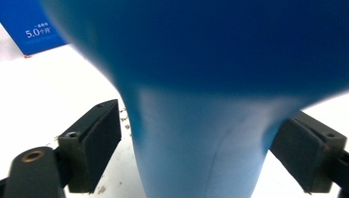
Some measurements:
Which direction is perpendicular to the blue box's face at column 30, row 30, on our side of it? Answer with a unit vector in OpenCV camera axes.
x=0.54, y=0.59, z=-0.60
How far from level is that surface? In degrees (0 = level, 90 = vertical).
89°
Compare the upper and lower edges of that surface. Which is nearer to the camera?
the upper edge
